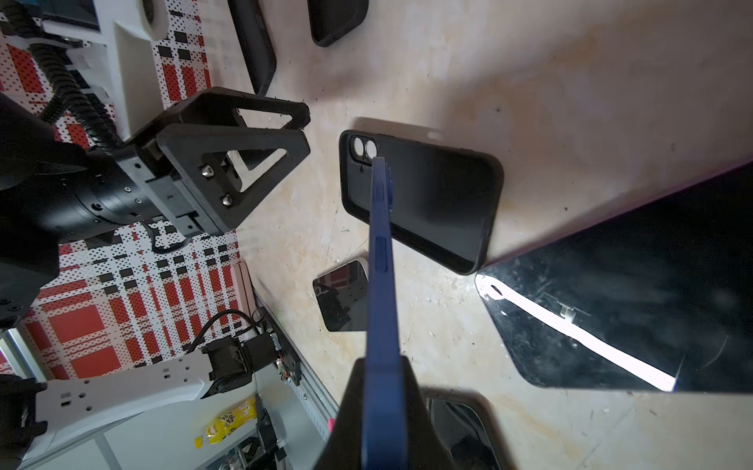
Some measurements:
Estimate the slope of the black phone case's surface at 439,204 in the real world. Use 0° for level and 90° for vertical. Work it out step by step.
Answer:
Normal (right, down, forward): (-0.76, 0.24, -0.60)
Up: (-0.76, 0.24, -0.61)
Result: 1°
